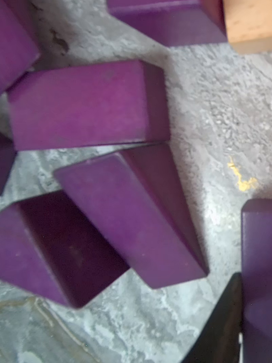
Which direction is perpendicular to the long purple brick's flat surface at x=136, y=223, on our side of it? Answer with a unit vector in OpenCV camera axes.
(-0.44, 0.54, -0.72)

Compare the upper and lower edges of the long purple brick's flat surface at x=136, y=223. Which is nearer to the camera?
the upper edge

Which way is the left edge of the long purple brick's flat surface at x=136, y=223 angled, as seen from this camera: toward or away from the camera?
away from the camera

